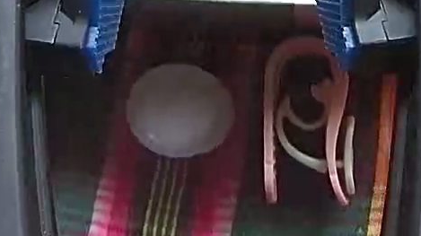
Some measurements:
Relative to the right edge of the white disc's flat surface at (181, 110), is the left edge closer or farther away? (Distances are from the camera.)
Farther away.

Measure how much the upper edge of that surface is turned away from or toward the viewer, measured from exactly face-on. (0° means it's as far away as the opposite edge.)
1° away.

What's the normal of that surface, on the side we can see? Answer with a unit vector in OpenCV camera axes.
(-0.13, 0.00, -0.99)

